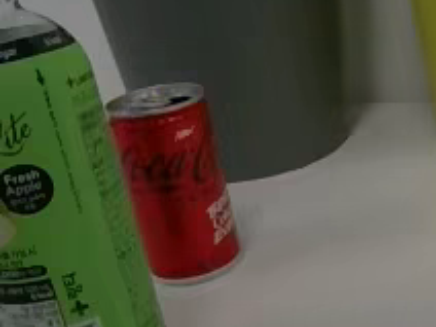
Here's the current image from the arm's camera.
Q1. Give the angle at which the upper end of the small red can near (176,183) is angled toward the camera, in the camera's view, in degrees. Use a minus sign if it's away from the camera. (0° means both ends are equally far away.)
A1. 21

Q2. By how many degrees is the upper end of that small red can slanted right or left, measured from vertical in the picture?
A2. Left by 13°.

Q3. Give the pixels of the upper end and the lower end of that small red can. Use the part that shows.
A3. (153,86) and (198,280)

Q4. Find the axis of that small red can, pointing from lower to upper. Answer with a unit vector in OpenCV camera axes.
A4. (-0.18, -0.92, -0.34)

